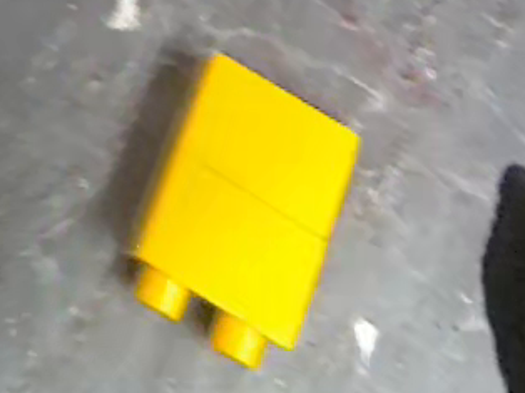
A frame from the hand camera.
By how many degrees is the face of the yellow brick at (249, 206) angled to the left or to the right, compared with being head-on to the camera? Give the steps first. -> Normal (right, down, forward): x=0.25, y=-0.04, z=-0.97
Result: Right by 14 degrees
